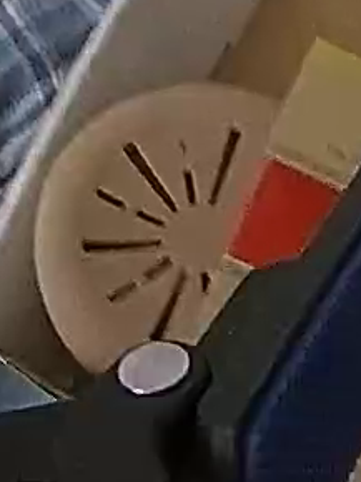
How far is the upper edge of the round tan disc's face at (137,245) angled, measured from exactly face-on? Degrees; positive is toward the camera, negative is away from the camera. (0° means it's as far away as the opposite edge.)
-20
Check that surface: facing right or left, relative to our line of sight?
left
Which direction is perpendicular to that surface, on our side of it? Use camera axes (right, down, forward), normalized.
x=-0.12, y=-0.34, z=-0.93
